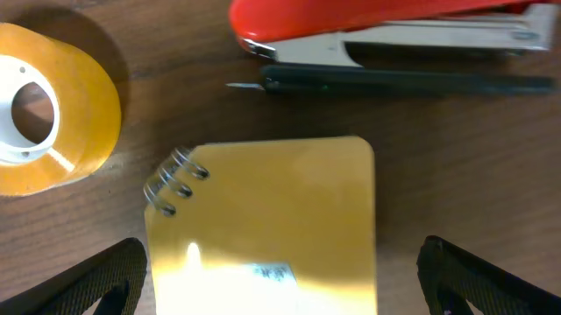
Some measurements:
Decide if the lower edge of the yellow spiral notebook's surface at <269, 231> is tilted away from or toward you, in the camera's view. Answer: away
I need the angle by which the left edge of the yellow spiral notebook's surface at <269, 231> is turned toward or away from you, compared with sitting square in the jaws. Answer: toward by 1 deg
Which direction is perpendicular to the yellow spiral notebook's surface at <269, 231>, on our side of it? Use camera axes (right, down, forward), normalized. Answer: (0.02, 0.12, -0.99)
